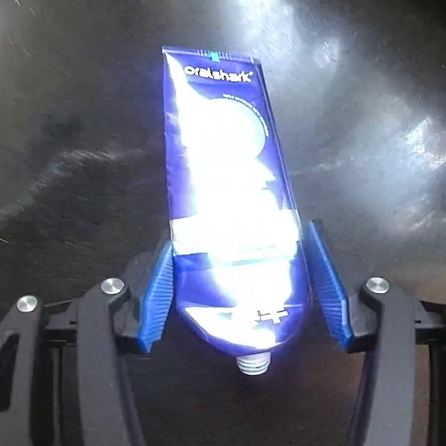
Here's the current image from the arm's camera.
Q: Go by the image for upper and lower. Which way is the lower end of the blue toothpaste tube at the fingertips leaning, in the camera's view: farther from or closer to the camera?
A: Closer.
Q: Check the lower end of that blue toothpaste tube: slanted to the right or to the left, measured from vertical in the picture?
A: Right.
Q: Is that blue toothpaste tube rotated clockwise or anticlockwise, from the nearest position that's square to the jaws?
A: Anticlockwise.
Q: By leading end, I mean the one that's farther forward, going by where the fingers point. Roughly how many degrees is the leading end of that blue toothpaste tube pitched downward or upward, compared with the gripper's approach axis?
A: Up by 51°.
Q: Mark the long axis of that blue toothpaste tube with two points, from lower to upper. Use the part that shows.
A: (256,374) and (209,41)
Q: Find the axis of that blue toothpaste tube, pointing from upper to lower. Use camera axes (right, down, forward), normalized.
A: x=0.13, y=0.97, z=-0.20
